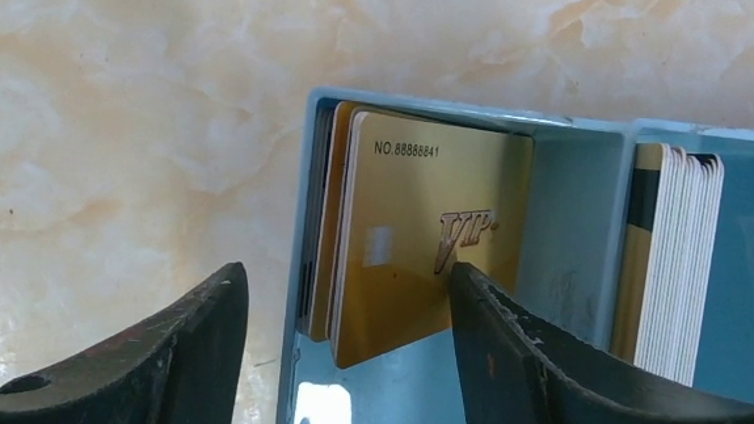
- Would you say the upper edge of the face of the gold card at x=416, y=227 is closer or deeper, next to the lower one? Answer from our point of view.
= Closer.
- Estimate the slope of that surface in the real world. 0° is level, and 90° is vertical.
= 38 degrees.
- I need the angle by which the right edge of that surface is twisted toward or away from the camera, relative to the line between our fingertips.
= 45 degrees away.
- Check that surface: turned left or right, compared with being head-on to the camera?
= Right.
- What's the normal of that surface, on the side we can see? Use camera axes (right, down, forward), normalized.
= [0.73, 0.15, -0.67]
